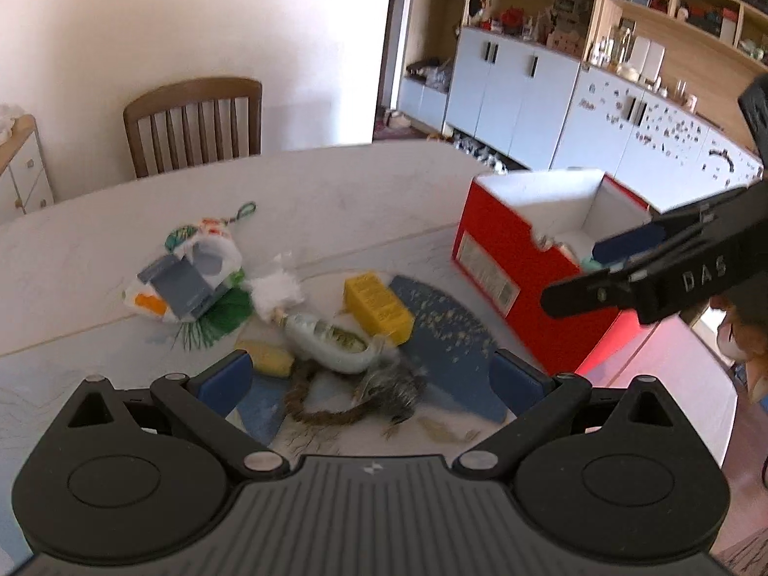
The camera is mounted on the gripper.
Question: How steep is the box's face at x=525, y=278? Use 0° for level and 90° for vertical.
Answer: 90°

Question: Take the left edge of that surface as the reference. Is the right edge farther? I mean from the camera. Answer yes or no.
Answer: no

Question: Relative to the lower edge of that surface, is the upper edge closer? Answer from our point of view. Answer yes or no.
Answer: yes

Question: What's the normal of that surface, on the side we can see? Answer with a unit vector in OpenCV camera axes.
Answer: (-0.89, 0.21, -0.40)

